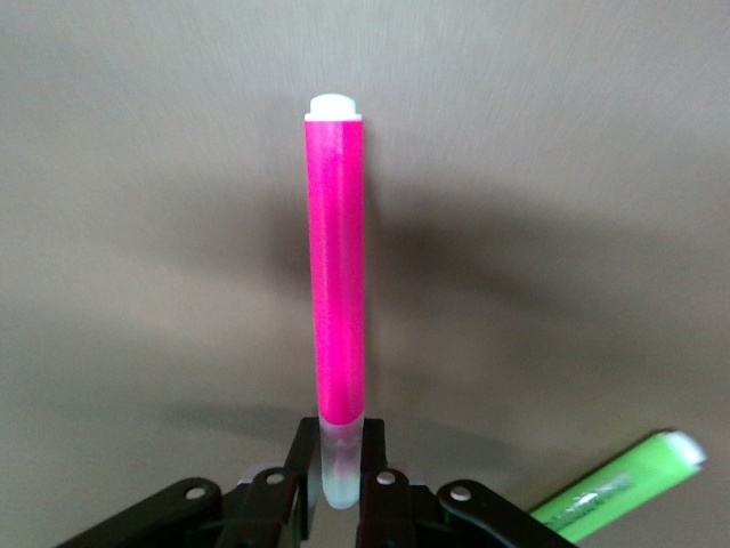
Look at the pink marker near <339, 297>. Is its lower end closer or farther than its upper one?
Farther.
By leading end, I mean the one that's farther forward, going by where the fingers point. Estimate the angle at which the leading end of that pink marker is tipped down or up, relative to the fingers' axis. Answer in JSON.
{"direction": "down", "degrees": 74}
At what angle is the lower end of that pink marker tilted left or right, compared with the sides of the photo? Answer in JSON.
{"direction": "right", "degrees": 1}
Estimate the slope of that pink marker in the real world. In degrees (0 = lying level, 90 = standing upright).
1 degree.
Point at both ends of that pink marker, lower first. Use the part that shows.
<344, 508> and <334, 94>
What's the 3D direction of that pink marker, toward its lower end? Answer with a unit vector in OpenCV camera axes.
[0.00, 0.94, 0.34]
